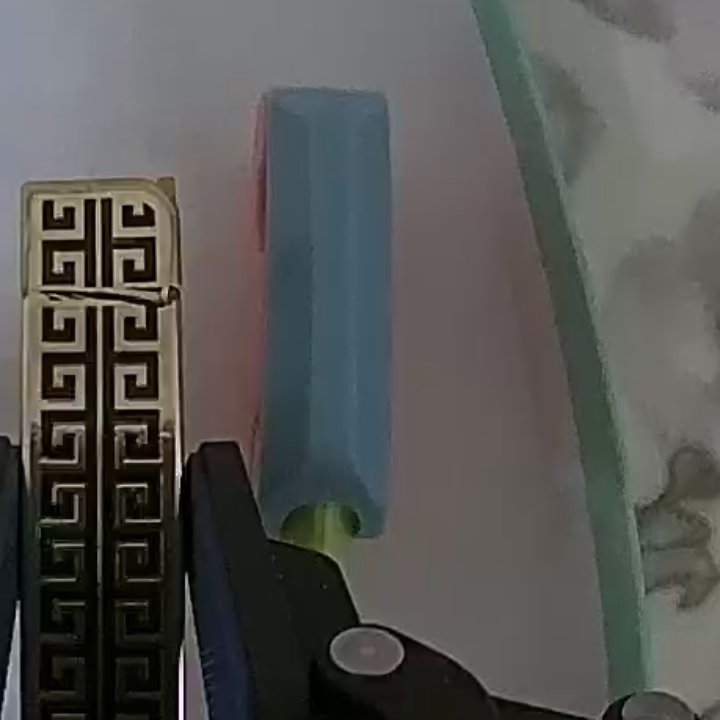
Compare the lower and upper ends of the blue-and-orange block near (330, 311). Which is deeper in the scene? The upper end
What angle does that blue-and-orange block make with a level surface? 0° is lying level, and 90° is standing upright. 0 deg
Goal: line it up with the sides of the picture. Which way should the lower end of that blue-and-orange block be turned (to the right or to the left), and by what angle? Turn it to the right by 2 deg
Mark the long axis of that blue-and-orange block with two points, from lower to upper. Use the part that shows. (319, 536) and (331, 86)
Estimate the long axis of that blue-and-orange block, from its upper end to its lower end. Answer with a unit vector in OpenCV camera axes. x=-0.02, y=0.99, z=-0.17
